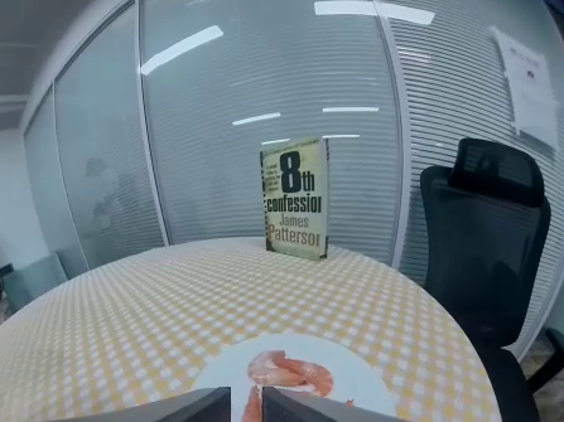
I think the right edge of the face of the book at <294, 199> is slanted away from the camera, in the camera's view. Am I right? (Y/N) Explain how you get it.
Normal (right, down, forward): x=-0.67, y=0.08, z=-0.74
Result: N
